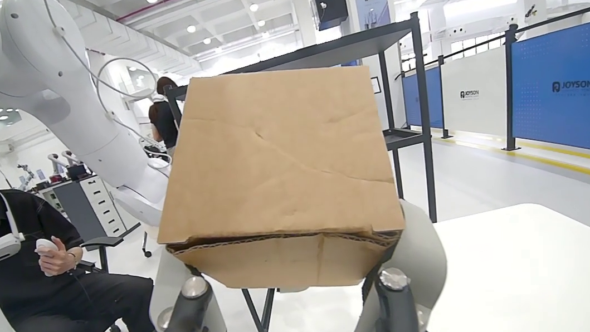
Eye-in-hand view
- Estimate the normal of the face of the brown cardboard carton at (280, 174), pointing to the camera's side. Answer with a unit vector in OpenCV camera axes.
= [-0.04, -0.49, -0.87]
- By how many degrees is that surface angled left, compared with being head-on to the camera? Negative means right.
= 6
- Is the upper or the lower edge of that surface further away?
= the upper edge
